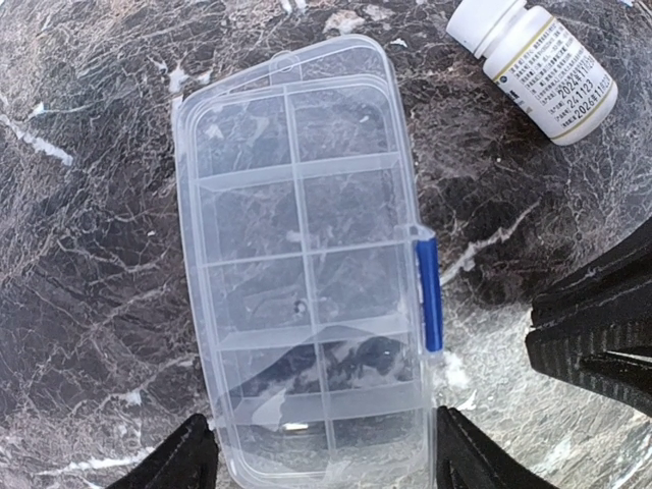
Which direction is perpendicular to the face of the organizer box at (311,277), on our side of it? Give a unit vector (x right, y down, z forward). (-0.03, 0.00, -1.00)
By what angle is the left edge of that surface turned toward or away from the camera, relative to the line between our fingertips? away from the camera by 2 deg
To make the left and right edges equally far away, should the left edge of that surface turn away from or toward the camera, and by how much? turn it toward the camera by 4 deg
